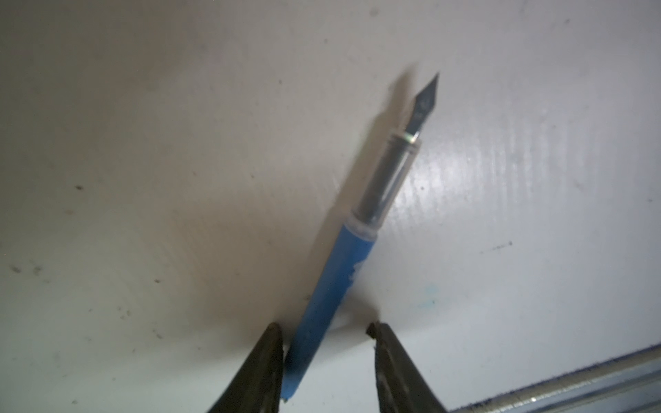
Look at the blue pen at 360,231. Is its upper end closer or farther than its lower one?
Closer.
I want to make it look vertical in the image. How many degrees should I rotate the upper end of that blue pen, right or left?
Turn it left by 27°.
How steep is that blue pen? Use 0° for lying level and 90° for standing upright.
6°.
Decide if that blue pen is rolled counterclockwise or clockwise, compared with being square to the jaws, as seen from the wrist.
Clockwise.
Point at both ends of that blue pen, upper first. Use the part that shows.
439,74 and 278,395
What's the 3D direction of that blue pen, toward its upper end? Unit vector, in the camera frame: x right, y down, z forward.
(0.43, -0.87, -0.23)
